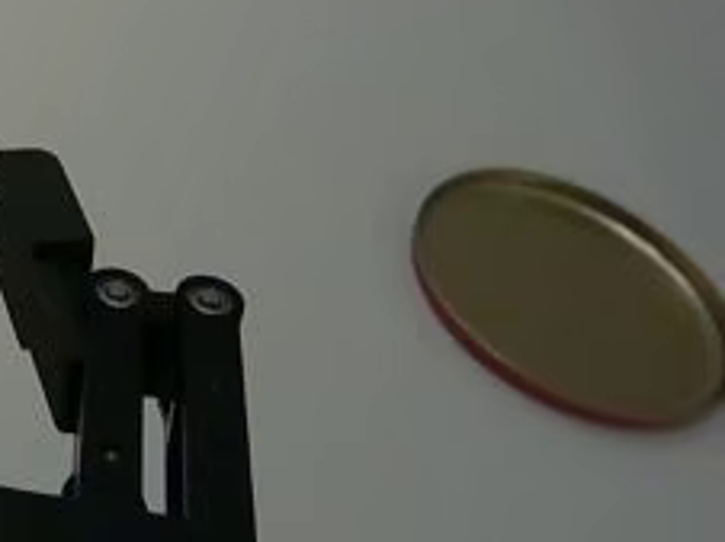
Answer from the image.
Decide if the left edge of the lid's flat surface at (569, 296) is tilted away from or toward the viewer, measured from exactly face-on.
toward
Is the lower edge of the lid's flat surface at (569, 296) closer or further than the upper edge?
closer
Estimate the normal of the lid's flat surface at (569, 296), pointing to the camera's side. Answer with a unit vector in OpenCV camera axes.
(0.40, -0.56, -0.73)
